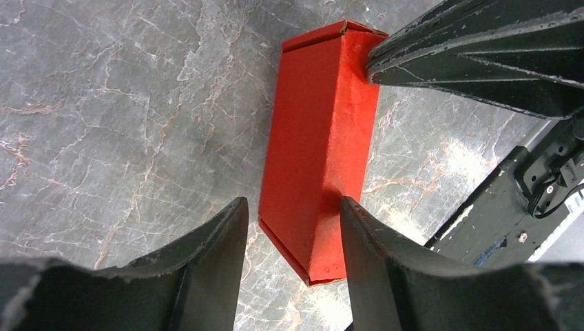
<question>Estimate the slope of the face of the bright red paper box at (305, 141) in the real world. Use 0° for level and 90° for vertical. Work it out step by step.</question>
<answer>Normal (right, down, forward): x=-0.90, y=-0.04, z=-0.43
Up: x=0.27, y=0.22, z=-0.94
Result: 81 degrees</answer>
